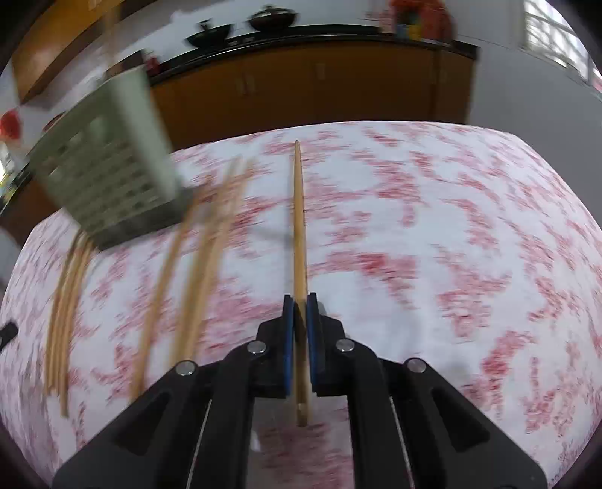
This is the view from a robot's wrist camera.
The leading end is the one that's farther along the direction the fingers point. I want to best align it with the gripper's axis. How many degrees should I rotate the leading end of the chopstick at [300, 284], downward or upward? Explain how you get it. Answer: Ends: upper [297, 140]; lower [303, 426]
Axis, lower to upper (right, down, forward): [-0.02, -0.76, 0.65]
Fingers: [-0.01, -0.25, 0.97]
Result: turn it down by 35 degrees
